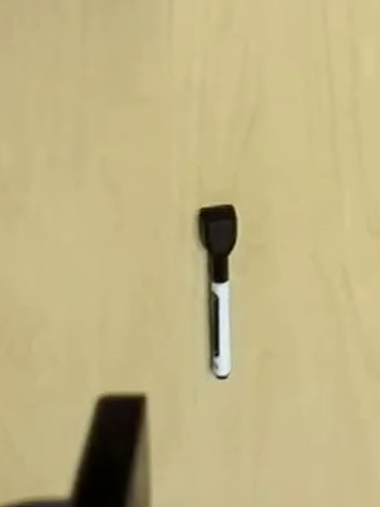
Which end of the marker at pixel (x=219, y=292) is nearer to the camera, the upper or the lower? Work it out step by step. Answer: Ends: lower (x=221, y=379); upper (x=217, y=204)
Axis, upper to lower (right, down, forward): [0.04, 0.80, 0.60]
Result: The upper end
